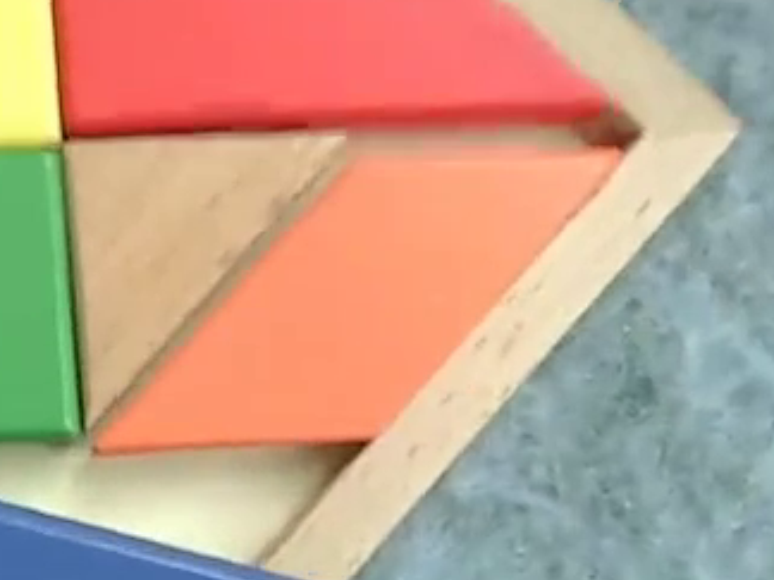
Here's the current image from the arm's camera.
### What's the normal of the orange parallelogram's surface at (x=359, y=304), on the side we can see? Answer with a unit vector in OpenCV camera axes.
[0.24, -0.18, -0.96]

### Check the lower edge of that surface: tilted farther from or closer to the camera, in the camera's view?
Closer to the camera

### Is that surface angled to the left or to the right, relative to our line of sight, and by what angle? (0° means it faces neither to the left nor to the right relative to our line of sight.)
To the right by 12°

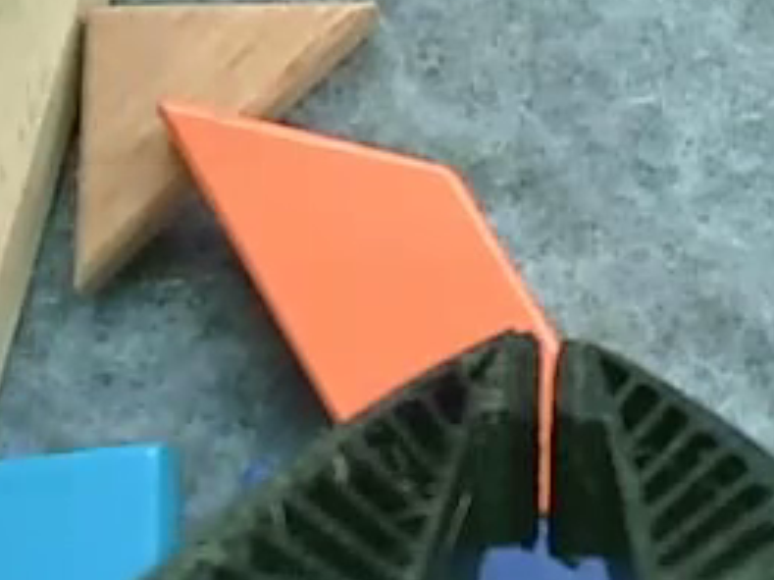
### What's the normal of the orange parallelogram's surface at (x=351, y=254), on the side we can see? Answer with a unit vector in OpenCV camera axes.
[-0.04, -0.20, -0.98]

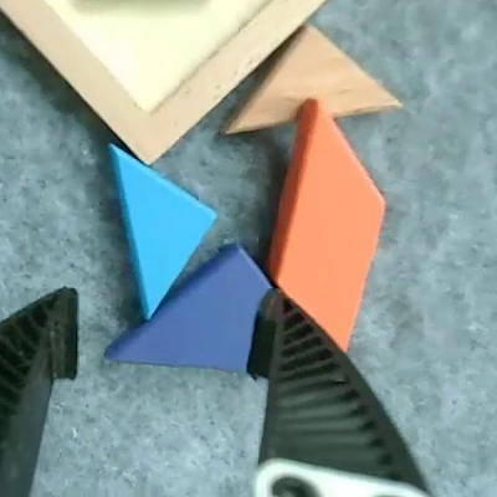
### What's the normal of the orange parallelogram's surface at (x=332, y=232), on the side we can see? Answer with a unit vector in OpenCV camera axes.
[0.33, 0.30, -0.89]

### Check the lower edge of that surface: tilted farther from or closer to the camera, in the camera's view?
Farther from the camera

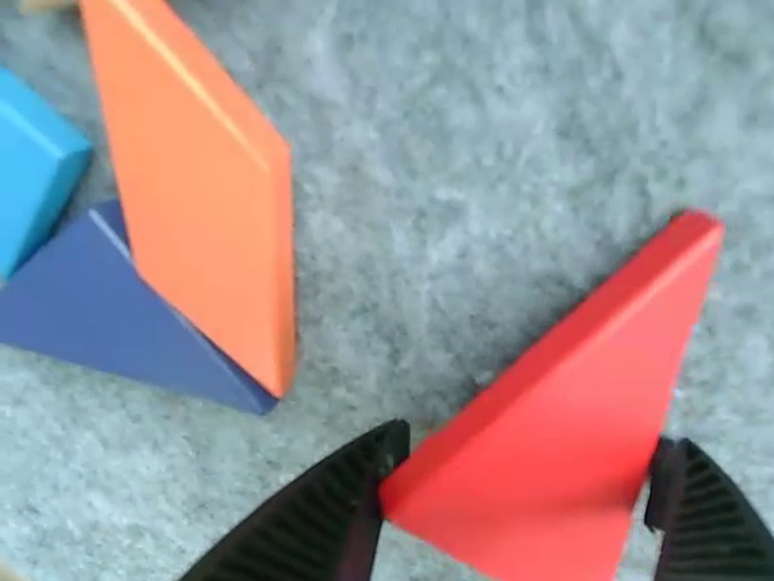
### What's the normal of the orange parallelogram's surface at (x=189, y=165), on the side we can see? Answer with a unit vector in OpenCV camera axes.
[-0.24, 0.50, -0.83]

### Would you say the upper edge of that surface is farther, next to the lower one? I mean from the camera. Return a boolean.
False

